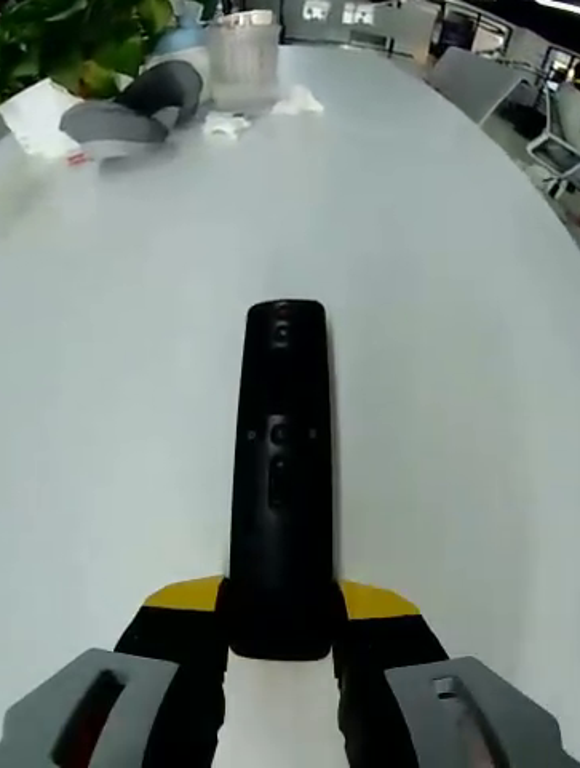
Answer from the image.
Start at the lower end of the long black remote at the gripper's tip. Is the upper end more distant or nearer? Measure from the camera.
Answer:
more distant
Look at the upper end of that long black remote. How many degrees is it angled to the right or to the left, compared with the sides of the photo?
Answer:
1 deg right
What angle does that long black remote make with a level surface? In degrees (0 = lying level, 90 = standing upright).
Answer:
2 deg
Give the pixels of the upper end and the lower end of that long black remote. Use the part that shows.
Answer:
x=286, y=300 and x=281, y=660
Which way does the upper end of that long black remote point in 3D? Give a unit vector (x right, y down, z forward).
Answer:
(0.01, -0.89, 0.45)
